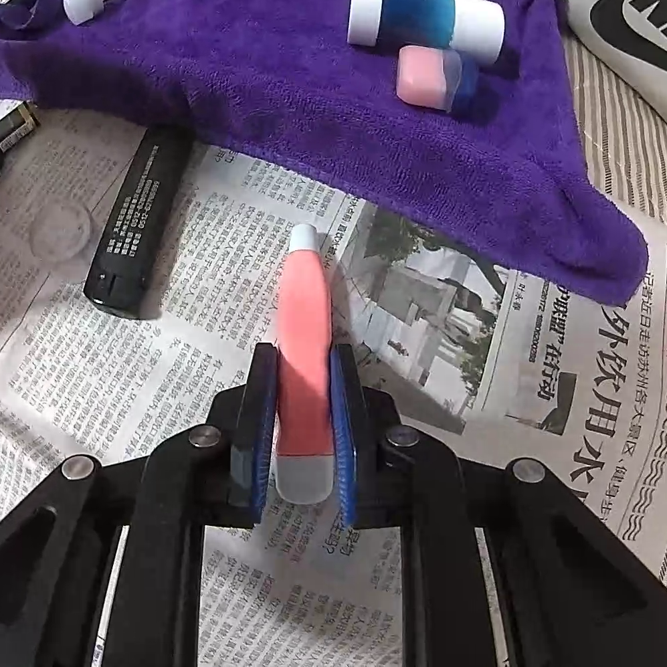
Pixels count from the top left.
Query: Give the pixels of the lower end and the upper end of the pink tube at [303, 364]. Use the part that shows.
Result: [305, 504] and [302, 224]
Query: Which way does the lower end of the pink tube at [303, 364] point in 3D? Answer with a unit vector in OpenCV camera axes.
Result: (0.04, 0.94, -0.34)
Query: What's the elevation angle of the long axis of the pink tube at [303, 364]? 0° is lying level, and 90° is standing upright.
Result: 4°
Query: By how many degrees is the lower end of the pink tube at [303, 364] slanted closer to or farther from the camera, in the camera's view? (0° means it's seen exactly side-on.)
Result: 18° closer
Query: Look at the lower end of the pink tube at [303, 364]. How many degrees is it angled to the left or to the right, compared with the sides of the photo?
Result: 0°
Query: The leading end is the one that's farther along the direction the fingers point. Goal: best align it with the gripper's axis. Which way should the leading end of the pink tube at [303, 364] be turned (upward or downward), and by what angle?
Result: Turn it 44° down
